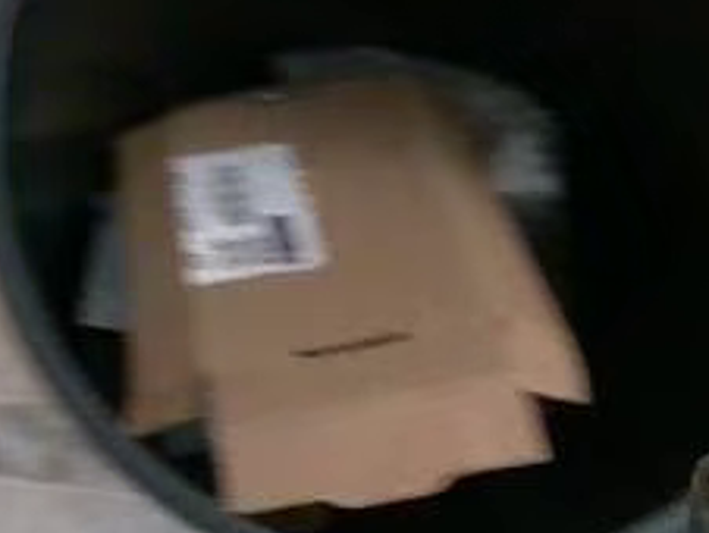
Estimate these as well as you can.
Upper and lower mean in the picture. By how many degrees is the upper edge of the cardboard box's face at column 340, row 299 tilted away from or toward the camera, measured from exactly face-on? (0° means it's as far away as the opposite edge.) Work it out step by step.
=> Normal (right, down, forward): (-0.10, -0.79, -0.61)
Result: 51 degrees away.
